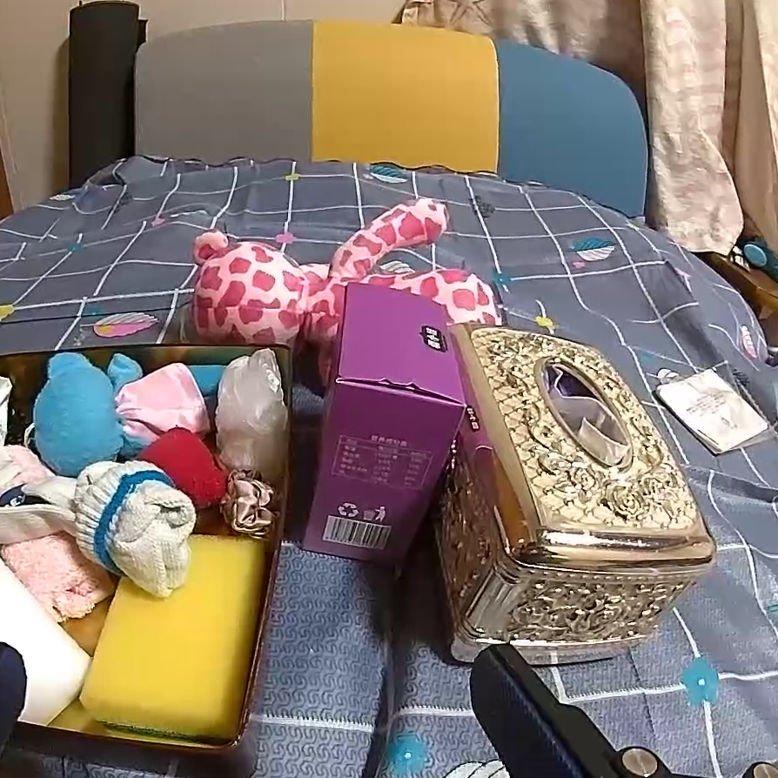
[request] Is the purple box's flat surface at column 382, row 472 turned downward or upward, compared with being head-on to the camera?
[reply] Down
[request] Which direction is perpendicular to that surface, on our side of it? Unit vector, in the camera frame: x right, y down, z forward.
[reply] x=0.02, y=0.56, z=-0.83
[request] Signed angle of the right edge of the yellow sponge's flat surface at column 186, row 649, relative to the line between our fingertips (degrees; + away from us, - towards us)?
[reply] -6
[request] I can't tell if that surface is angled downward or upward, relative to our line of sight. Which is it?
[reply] Up
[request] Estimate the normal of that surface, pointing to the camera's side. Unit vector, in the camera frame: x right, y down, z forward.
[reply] x=0.07, y=-0.81, z=-0.59
